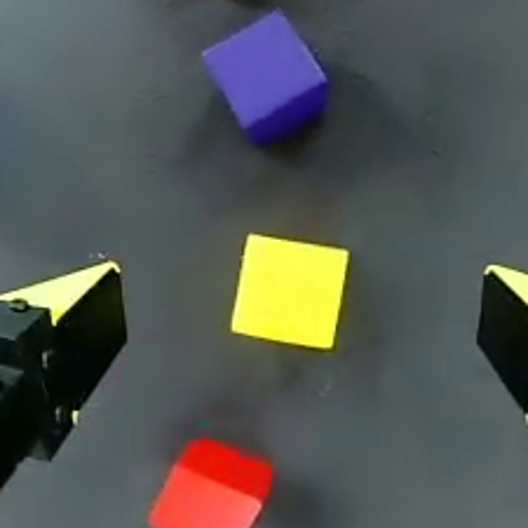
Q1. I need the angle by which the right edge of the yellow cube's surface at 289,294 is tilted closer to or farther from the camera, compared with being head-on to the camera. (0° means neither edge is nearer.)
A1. closer by 5°

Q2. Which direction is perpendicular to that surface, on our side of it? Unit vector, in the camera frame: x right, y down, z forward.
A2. x=-0.13, y=0.01, z=-0.99

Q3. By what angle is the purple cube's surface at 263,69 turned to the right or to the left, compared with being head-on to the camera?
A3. left by 8°

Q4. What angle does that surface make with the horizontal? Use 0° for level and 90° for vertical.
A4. 1°

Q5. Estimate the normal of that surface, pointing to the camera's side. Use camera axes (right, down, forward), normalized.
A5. x=-0.13, y=0.01, z=-0.99

